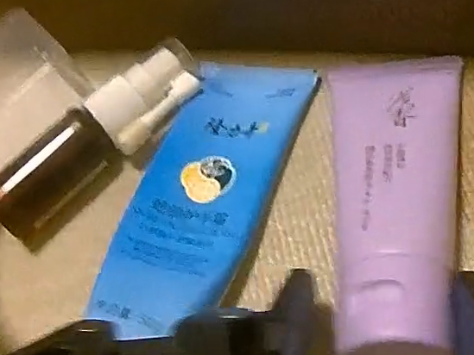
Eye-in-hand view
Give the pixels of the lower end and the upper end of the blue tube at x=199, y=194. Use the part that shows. x=124, y=340 and x=280, y=51
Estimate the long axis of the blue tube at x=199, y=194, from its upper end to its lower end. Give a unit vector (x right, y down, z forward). (-0.38, 0.74, -0.56)
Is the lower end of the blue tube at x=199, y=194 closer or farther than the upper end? Closer.
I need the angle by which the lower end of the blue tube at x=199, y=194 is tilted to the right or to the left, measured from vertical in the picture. 28 degrees to the left.
